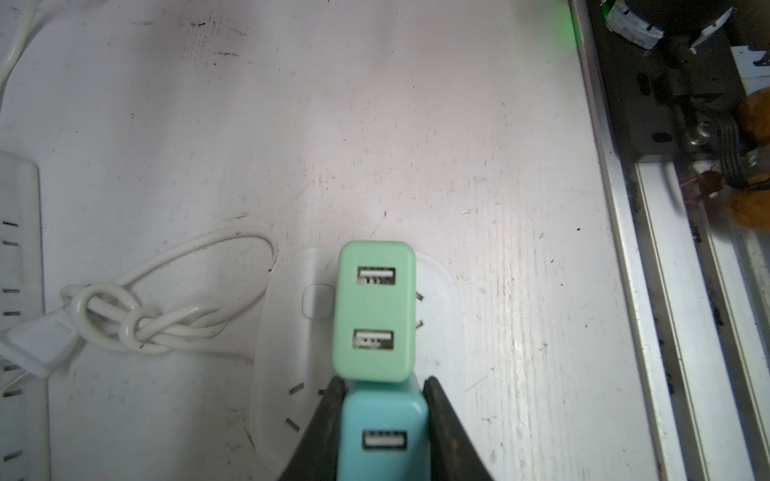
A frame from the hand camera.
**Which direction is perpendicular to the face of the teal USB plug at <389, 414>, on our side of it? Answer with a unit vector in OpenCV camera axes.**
[0.03, -0.17, -0.98]

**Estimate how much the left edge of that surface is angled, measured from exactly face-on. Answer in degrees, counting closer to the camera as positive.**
2

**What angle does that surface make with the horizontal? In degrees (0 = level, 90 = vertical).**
6 degrees

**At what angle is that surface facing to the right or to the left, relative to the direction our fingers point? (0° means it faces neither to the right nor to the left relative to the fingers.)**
right by 1 degree

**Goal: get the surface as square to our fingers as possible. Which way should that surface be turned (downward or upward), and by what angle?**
turn it down by 38 degrees

